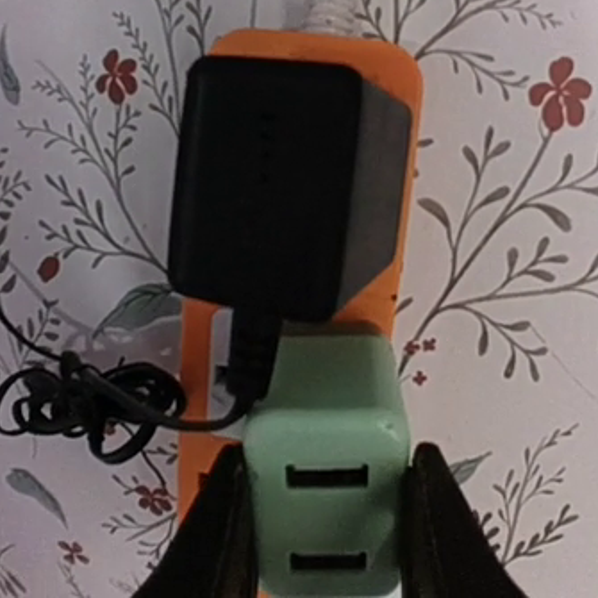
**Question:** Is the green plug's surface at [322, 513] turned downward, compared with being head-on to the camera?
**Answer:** yep

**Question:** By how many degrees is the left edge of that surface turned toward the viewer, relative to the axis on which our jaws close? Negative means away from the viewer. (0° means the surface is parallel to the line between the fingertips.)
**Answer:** 0

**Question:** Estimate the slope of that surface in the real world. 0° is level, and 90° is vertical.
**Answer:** 5°

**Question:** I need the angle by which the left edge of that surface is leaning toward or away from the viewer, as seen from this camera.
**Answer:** 1° away from the viewer

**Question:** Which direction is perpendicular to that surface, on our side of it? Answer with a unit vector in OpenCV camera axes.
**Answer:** x=-0.05, y=0.31, z=-0.95

